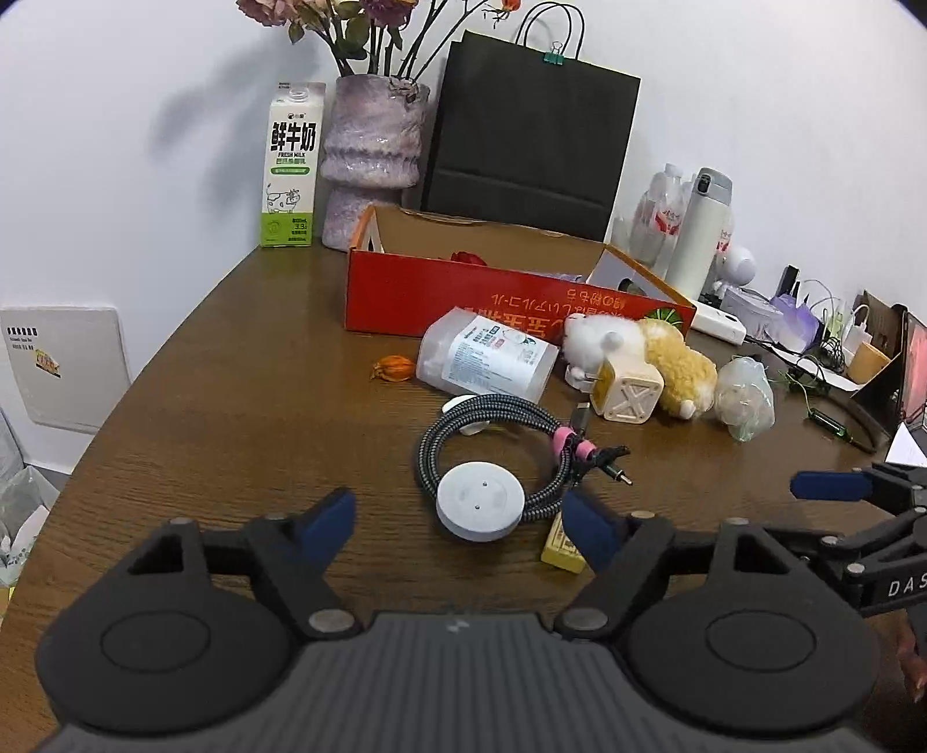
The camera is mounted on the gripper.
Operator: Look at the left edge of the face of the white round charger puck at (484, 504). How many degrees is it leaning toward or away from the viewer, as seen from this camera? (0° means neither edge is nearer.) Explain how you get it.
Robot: Normal (right, down, forward): [0.08, -0.75, -0.66]
Result: toward the viewer by 8 deg
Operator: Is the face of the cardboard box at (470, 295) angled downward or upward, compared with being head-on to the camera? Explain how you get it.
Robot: Normal (right, down, forward): [0.11, 0.57, -0.82]
Result: downward
